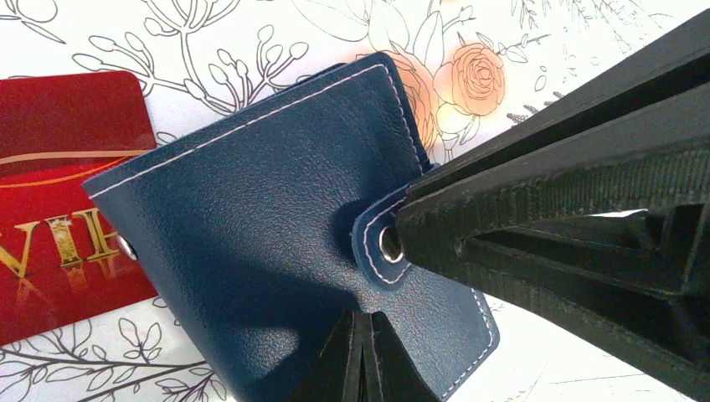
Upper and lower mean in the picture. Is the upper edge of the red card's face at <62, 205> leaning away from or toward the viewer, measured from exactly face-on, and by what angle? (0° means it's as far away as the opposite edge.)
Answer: toward by 4 degrees
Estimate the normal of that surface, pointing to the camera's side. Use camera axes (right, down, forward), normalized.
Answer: (0.44, 0.06, -0.90)
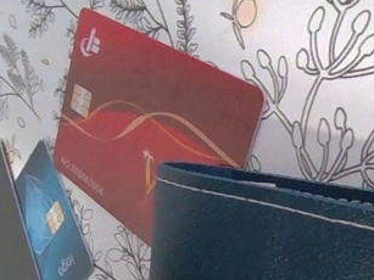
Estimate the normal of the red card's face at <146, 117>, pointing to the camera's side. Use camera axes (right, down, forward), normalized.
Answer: (-0.76, -0.06, -0.65)
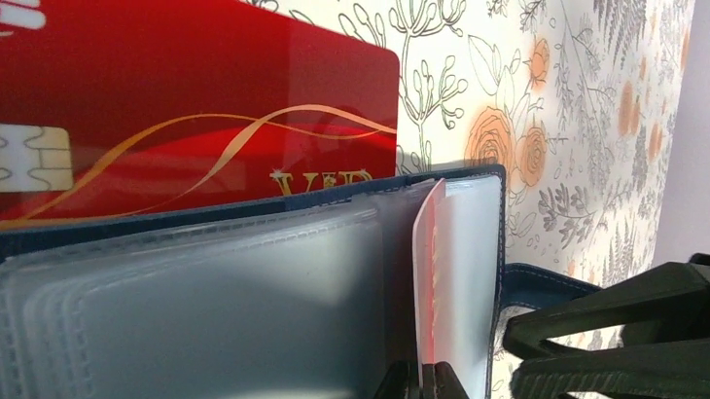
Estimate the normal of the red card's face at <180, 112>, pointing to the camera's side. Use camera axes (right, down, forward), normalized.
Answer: (0.70, 0.10, -0.70)
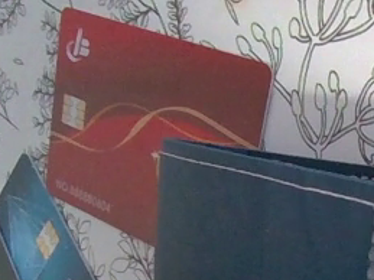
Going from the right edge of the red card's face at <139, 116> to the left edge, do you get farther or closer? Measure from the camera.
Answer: farther
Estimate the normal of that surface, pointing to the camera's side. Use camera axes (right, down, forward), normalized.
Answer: (-0.79, -0.11, -0.60)
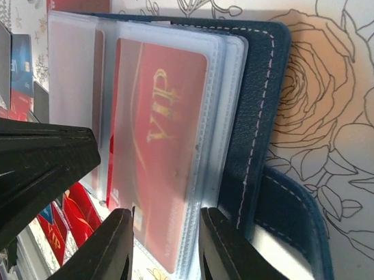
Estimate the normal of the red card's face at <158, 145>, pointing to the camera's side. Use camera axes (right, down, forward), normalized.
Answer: (-0.68, 0.16, -0.71)
